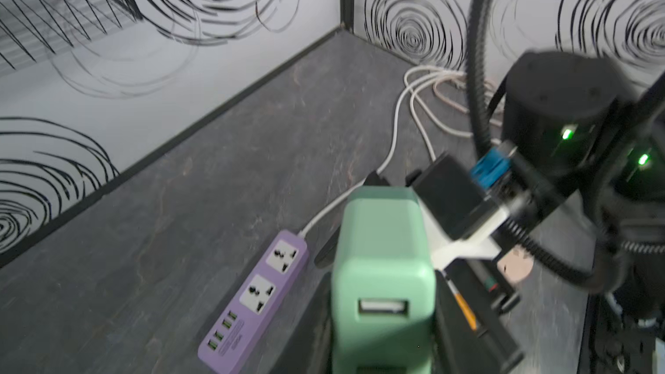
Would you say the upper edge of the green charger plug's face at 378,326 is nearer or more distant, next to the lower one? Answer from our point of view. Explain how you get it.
Normal (right, down, forward): x=-0.18, y=0.38, z=-0.91
Result: nearer
